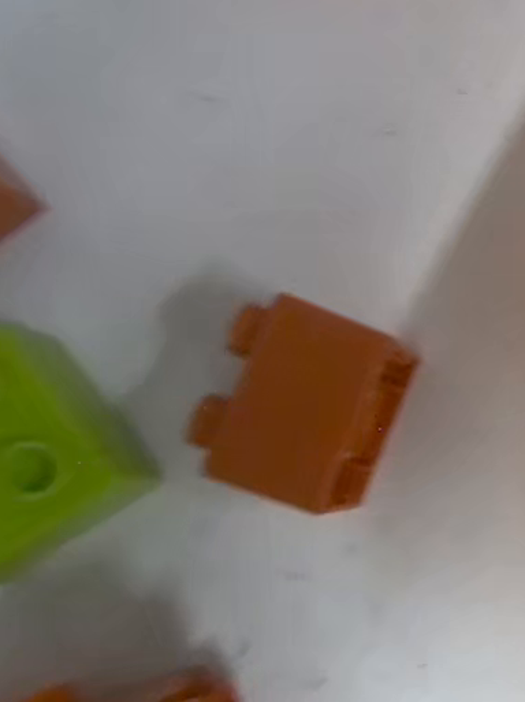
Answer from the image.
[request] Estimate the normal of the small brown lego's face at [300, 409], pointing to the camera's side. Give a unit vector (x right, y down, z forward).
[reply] (-0.29, -0.11, -0.95)
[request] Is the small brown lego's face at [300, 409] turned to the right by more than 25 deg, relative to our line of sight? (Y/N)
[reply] N
